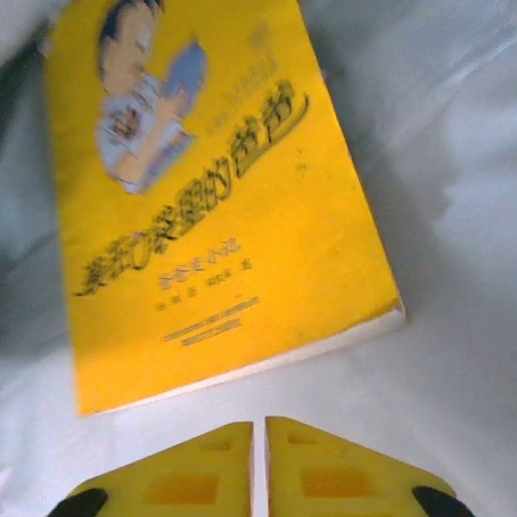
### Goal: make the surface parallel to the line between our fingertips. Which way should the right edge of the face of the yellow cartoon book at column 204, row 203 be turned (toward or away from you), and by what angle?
turn it 34 degrees away from me

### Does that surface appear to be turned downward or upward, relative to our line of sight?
upward

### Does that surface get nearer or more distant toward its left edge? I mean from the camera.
more distant

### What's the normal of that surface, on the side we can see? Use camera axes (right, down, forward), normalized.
x=-0.56, y=-0.14, z=-0.82

